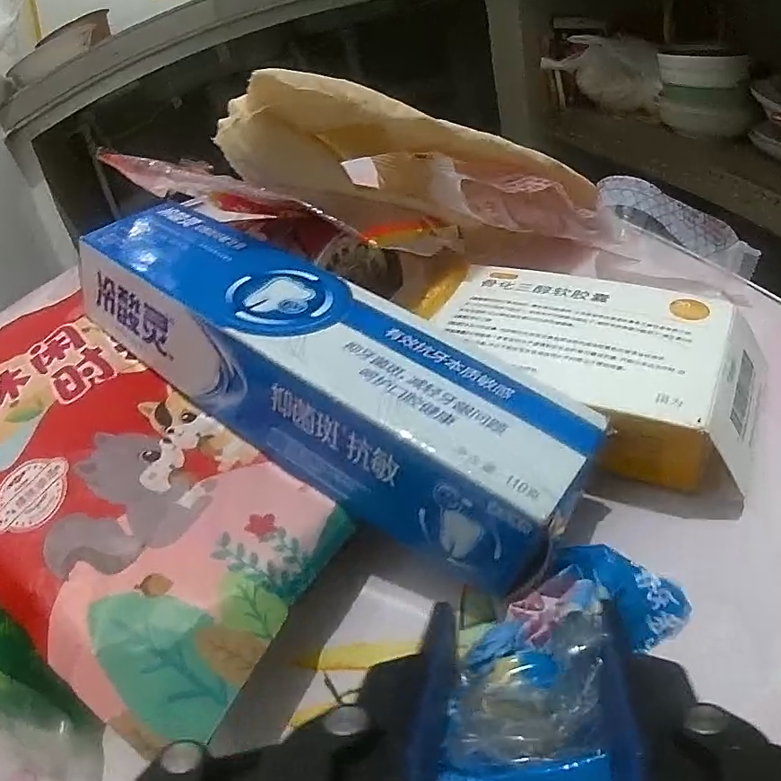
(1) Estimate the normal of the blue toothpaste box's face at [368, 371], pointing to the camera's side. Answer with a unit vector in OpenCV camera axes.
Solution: x=0.13, y=-0.77, z=-0.62
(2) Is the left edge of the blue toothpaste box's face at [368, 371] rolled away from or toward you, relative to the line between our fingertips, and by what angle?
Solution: 16 deg toward
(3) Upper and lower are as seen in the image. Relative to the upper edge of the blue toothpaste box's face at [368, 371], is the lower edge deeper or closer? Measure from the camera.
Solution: closer
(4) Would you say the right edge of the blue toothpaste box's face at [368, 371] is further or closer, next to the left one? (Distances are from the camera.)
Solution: further
